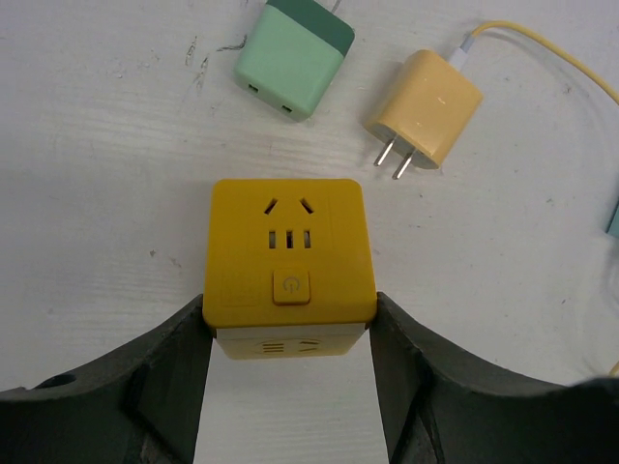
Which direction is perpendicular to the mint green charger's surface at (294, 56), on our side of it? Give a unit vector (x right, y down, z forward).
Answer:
(0.19, 0.19, -0.96)
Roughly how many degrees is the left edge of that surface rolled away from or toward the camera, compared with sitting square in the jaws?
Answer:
toward by 11°
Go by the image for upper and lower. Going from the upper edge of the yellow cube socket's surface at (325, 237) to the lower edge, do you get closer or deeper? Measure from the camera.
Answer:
closer
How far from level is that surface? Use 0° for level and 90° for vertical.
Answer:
34°
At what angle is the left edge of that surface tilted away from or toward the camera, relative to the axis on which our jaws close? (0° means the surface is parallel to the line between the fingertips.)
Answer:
toward by 5°
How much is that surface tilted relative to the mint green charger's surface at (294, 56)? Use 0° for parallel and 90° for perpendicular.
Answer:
37°
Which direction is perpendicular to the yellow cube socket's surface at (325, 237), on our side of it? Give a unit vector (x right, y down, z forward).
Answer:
(0.09, -0.42, -0.90)
